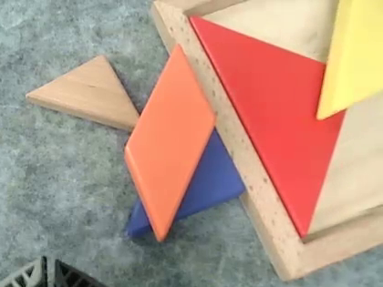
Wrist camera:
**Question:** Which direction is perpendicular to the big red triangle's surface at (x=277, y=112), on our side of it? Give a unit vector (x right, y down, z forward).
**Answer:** (0.32, -0.36, -0.88)

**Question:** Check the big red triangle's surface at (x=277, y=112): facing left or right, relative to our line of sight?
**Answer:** right

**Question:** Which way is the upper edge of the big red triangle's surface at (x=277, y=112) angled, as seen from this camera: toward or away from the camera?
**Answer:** away from the camera

